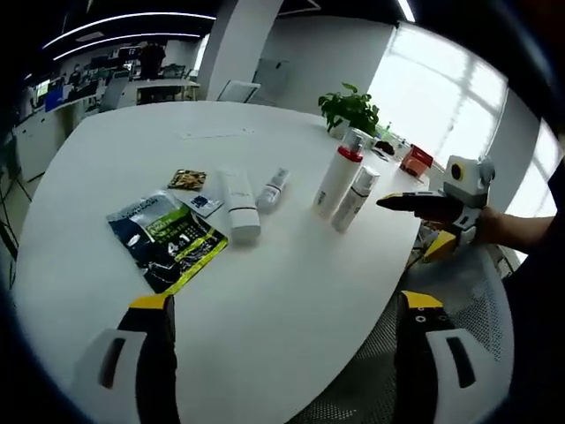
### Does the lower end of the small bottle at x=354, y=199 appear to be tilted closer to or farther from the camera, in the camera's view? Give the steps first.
Ends: lower x=336, y=229; upper x=371, y=169
Axis, upper to lower (right, down, forward): [-0.29, 0.76, 0.58]
Result: Farther from the camera

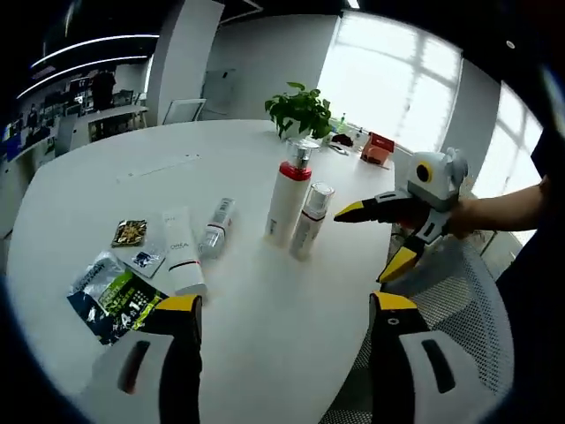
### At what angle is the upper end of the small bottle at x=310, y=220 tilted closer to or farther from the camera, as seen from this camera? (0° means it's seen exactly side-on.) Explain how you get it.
Ends: upper x=324, y=183; lower x=295, y=257
Axis, lower to upper (right, down, forward): [0.24, -0.83, -0.50]
Result: Closer to the camera by 32 deg

